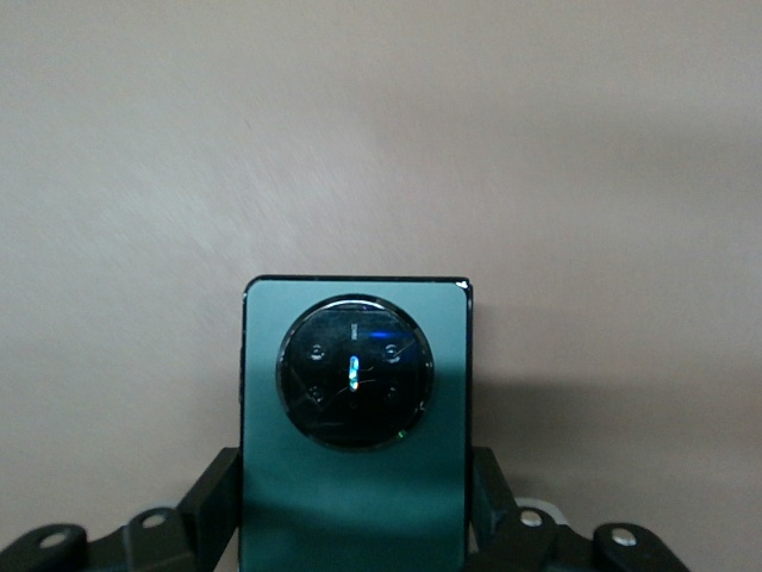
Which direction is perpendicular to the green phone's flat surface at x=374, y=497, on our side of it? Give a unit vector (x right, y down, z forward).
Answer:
x=-0.04, y=-0.07, z=-1.00
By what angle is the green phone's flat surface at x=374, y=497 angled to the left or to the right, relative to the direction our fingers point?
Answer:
2° left
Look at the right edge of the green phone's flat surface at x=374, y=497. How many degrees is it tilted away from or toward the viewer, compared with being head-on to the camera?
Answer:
3° toward
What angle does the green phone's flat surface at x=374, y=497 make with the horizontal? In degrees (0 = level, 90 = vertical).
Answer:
5°
